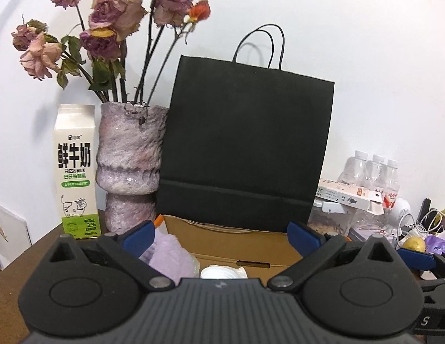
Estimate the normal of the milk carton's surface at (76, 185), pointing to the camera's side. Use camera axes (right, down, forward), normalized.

x=0.60, y=0.25, z=-0.76

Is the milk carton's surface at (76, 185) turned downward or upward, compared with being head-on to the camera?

down

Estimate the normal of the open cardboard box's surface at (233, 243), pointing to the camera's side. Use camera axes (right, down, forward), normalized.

x=-0.04, y=0.23, z=-0.97

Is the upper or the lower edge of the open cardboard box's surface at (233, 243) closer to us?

upper

